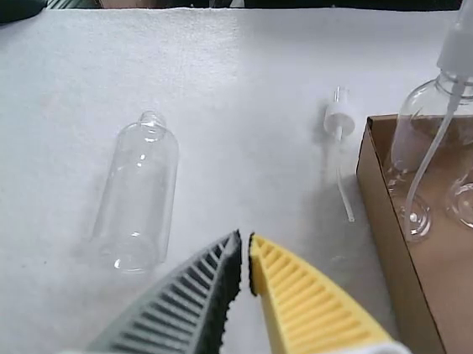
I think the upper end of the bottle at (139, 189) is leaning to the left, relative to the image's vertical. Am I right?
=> Nope.
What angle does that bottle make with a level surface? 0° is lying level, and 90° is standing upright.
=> 0 deg.
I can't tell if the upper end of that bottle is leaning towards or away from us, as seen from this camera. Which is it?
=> Away.
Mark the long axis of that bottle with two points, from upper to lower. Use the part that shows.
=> (152, 111) and (126, 271)
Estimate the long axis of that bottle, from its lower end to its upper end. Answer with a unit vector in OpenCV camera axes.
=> (-0.04, -0.76, 0.65)
